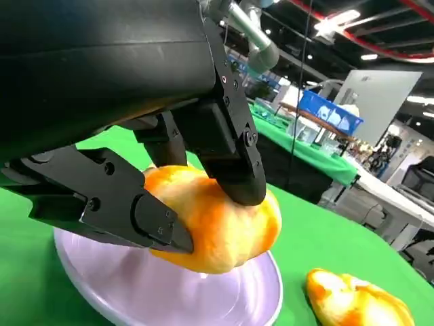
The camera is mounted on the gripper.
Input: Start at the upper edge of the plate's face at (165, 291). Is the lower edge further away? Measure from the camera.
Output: no
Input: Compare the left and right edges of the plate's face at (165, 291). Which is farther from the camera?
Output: the right edge
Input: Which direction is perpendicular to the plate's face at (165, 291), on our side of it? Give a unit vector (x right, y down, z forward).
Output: x=0.44, y=-0.85, z=-0.29
